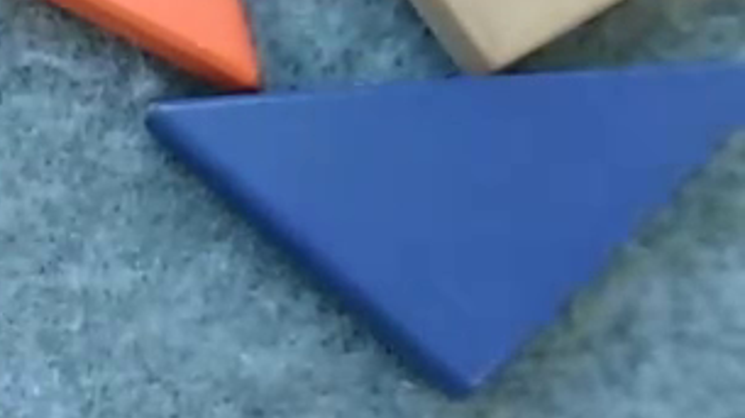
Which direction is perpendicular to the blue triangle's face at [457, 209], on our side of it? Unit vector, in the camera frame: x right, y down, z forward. x=0.17, y=-0.17, z=-0.97
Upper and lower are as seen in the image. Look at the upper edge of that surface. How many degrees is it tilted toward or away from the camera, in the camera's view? 10 degrees away
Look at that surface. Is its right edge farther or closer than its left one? farther
